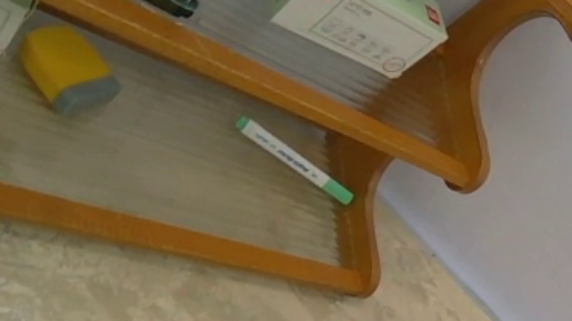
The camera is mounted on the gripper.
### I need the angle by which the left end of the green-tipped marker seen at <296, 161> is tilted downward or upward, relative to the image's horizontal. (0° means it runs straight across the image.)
36 deg upward.

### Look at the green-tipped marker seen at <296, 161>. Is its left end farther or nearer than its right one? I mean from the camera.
Nearer.

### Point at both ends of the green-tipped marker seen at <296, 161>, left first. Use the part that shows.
<238, 120> and <351, 201>

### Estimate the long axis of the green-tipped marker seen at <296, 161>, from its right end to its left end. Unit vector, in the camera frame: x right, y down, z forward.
[-0.78, -0.54, -0.30]

